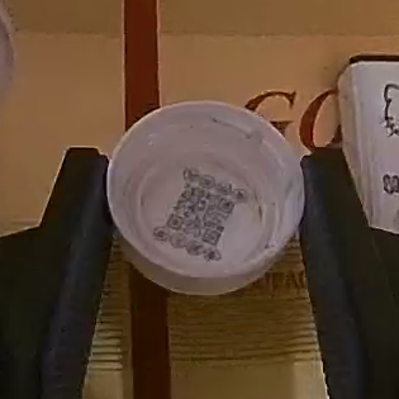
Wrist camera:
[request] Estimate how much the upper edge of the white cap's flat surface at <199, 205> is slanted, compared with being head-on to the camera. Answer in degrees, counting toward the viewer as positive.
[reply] 1
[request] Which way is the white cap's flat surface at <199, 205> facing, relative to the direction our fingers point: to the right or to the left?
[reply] Right.
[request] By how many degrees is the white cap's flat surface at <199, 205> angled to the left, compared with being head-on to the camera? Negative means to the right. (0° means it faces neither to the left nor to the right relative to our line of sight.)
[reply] -9
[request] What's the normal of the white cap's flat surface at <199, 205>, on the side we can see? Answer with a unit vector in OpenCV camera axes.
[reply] [0.15, 0.01, -0.99]
